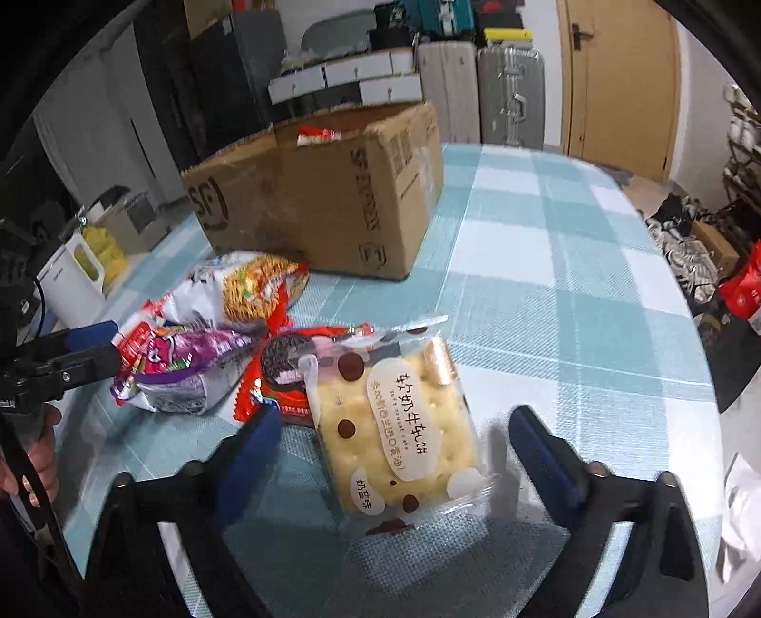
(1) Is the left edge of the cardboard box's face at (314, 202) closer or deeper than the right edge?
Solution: Deeper.
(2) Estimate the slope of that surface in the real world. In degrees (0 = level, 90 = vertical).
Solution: 89 degrees.
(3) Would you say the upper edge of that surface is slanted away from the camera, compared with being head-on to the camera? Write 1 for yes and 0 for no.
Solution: 0
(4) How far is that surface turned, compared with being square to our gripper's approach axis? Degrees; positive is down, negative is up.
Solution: 38
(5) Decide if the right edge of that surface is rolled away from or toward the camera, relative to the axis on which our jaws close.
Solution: Toward.
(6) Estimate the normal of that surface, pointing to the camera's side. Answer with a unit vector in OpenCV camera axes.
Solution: (-0.37, 0.70, -0.61)
